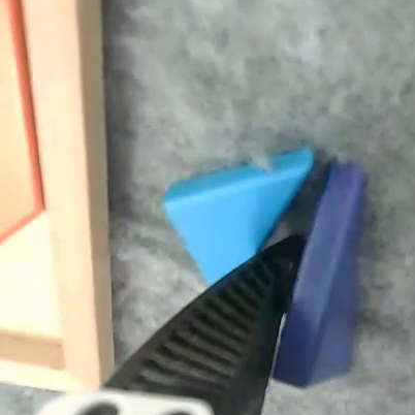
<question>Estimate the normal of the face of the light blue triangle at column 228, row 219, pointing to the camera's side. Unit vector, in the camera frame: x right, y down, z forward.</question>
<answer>[-0.25, 0.53, -0.81]</answer>
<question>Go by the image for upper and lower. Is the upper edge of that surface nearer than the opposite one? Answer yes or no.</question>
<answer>Yes.</answer>
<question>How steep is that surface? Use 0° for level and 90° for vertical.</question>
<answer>2 degrees.</answer>
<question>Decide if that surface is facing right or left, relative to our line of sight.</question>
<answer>Left.</answer>
